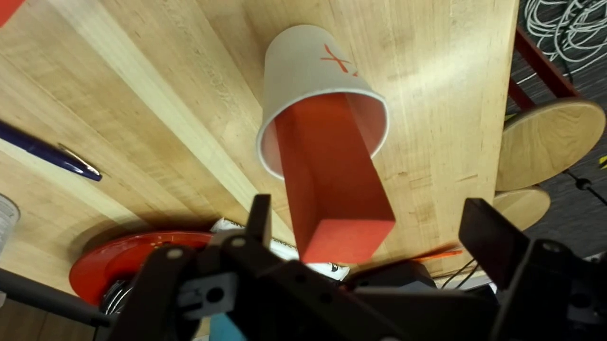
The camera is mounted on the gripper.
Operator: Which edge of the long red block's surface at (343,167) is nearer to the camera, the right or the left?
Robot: left
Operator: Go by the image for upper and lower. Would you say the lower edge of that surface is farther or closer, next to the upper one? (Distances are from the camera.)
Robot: closer
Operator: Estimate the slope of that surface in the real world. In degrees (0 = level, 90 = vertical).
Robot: 90 degrees
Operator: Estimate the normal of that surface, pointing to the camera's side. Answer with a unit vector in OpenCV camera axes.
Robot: x=0.23, y=-0.65, z=-0.73
